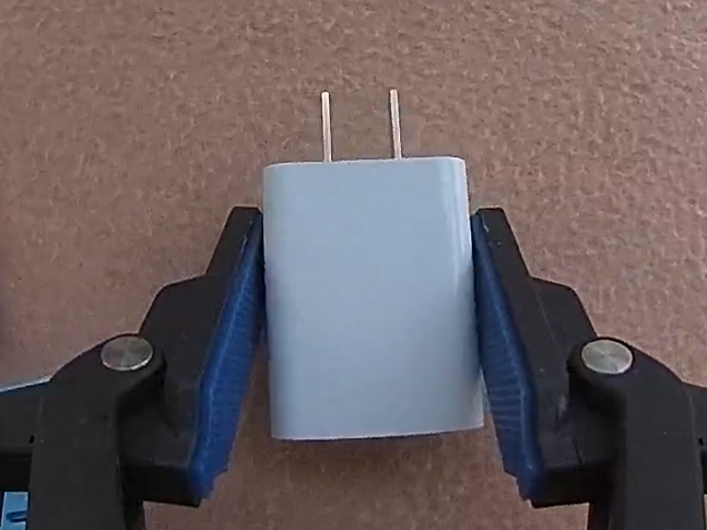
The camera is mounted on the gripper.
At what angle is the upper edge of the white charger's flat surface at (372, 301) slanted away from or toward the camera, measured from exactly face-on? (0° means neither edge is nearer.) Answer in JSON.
{"direction": "away", "degrees": 1}
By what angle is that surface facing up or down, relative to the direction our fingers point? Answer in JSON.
{"direction": "up", "degrees": 37}
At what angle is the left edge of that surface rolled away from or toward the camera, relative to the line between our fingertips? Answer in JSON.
{"direction": "none", "degrees": 0}
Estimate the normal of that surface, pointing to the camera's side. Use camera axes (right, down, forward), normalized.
[-0.01, -0.07, -1.00]
